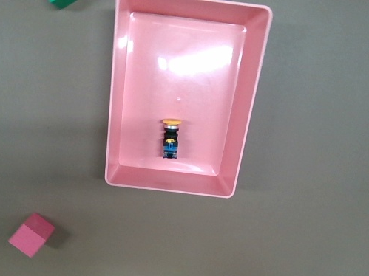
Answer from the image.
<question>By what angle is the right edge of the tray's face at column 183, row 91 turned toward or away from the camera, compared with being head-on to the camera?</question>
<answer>Away by 4°.</answer>
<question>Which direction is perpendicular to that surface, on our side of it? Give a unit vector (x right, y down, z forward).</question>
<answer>x=0.07, y=0.19, z=-0.98</answer>
